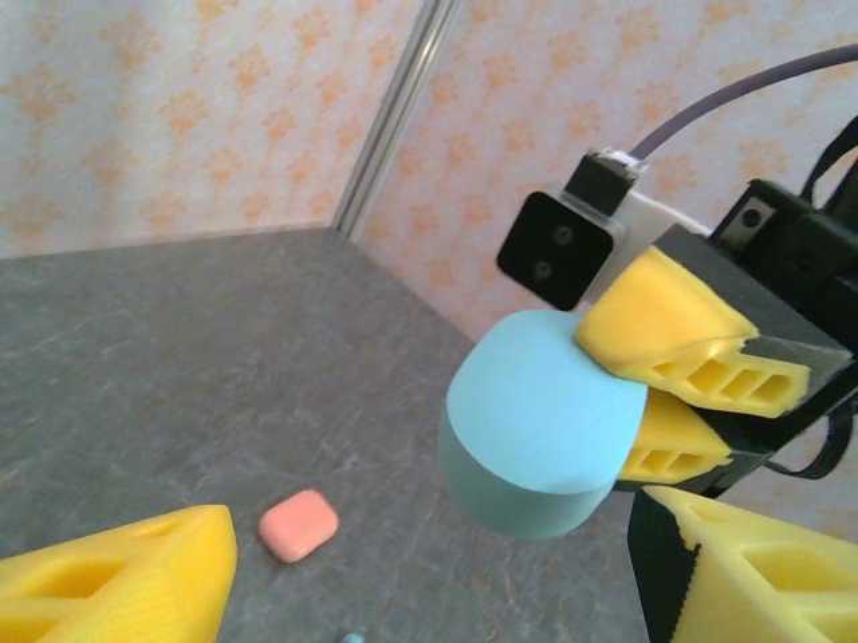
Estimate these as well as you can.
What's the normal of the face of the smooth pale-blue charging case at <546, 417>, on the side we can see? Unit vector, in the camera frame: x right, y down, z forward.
(0.13, -0.72, -0.68)
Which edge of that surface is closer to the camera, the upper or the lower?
Lower.
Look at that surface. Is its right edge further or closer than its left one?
Further.
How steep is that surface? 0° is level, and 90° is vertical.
22°.
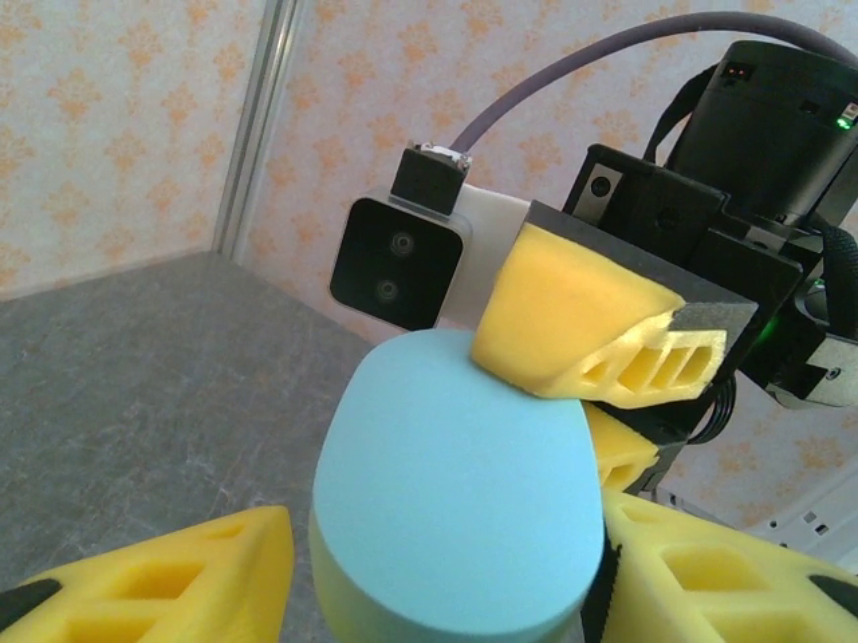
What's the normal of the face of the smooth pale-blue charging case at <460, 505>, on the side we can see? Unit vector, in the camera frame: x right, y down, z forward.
(0.15, -0.80, -0.58)
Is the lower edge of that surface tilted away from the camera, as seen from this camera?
No.
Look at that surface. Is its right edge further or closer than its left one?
Further.
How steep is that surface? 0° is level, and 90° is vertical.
16°.
